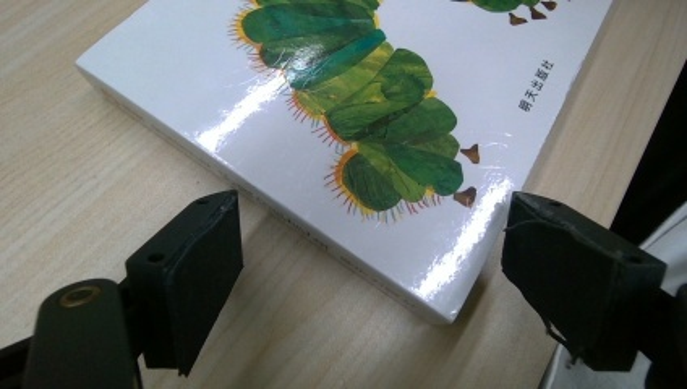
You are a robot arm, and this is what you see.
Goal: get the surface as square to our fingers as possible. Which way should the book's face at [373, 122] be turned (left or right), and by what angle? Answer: turn it left by 7°
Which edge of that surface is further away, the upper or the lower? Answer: the upper edge
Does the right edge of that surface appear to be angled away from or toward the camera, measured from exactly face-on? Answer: away from the camera
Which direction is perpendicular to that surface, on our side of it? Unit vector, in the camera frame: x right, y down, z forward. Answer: [0.09, -0.30, -0.95]
